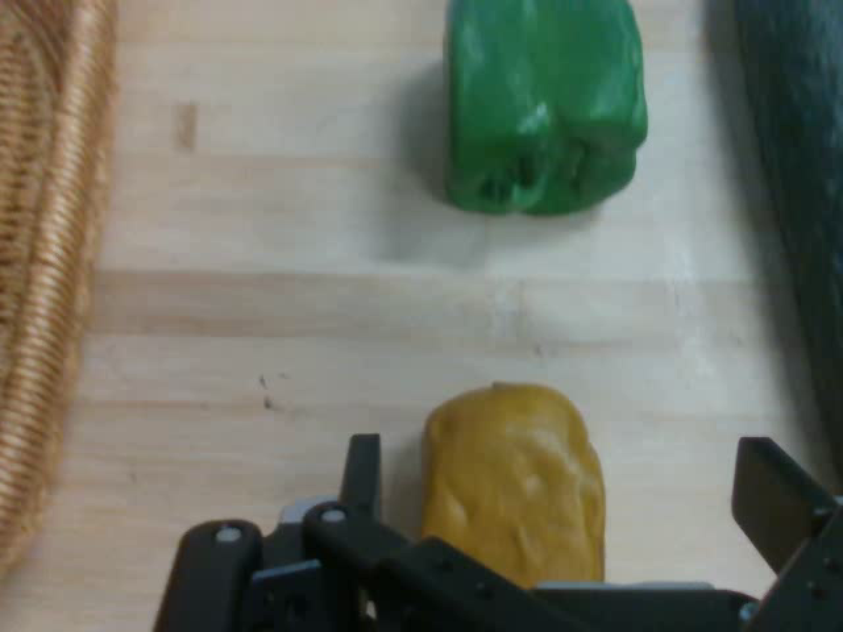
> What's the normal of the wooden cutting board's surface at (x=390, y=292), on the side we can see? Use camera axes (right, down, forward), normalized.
x=-0.02, y=-0.29, z=-0.96
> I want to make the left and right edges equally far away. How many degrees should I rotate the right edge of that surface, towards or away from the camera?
turn it 3° away from the camera
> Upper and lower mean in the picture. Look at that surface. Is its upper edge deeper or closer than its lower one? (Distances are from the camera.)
deeper
